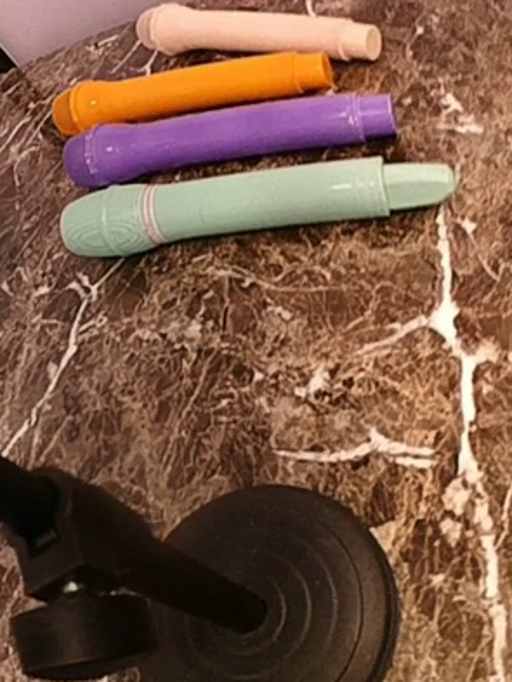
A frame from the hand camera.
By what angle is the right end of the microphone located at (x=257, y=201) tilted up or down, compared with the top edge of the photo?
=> up by 8 degrees
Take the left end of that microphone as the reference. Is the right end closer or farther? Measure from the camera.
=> closer
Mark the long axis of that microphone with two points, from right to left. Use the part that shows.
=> (x=454, y=182) and (x=62, y=234)
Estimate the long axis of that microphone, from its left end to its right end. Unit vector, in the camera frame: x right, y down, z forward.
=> x=0.95, y=-0.05, z=-0.31
